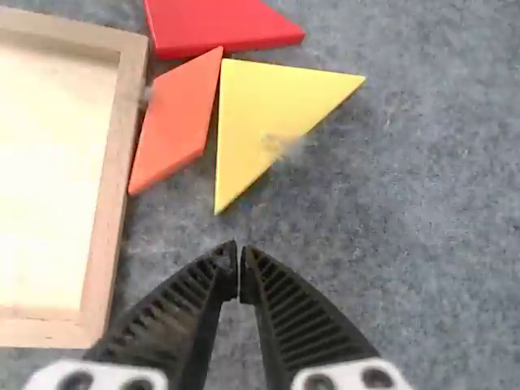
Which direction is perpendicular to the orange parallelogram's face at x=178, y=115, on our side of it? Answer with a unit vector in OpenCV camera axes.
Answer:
[0.22, -0.26, -0.94]
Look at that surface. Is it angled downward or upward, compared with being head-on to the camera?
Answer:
Upward.
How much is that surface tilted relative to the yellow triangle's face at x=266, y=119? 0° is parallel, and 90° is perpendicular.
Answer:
3 degrees.
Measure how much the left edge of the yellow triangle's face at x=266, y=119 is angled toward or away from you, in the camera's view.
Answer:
Toward me by 15 degrees.
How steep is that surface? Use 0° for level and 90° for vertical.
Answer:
2 degrees.
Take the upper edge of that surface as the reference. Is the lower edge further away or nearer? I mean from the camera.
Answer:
Nearer.
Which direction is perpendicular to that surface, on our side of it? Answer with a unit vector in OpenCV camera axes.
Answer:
[0.22, -0.20, -0.96]
